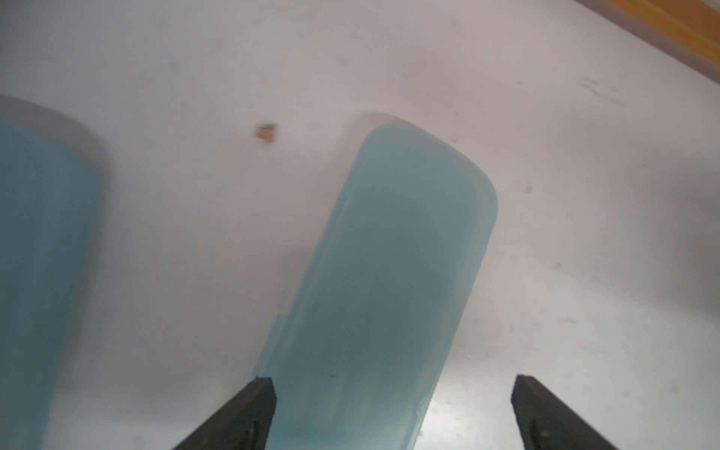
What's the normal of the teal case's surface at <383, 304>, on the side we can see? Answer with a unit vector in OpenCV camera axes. (0.13, -0.09, -0.99)
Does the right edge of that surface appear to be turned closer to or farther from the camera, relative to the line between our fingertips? Farther
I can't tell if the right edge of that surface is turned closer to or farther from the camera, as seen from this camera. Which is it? Farther
